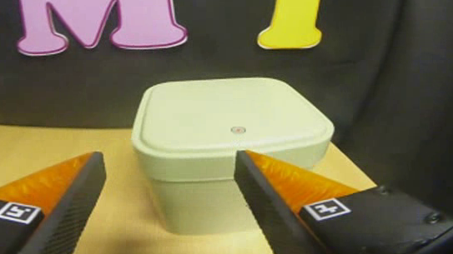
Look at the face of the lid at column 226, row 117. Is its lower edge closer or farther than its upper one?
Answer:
closer
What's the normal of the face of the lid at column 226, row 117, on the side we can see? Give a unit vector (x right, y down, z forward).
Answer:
x=0.05, y=-0.82, z=-0.57
